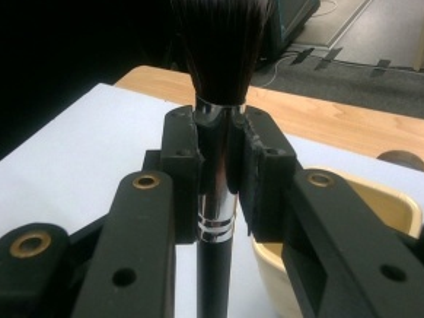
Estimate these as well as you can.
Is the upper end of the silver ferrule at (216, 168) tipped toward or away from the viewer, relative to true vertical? Away
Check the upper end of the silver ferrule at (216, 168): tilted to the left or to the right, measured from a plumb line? Right
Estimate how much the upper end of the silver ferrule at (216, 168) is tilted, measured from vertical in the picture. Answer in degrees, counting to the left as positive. 1
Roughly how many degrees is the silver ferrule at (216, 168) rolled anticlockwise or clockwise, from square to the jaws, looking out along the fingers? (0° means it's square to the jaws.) Anticlockwise by 3 degrees
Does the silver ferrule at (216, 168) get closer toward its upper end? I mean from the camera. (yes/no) Yes
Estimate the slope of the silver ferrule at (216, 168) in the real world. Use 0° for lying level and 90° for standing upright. 61 degrees
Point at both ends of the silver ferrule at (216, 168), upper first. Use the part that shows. (214, 98) and (217, 241)
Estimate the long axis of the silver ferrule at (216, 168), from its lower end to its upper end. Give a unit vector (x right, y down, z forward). (-0.02, -0.93, -0.36)
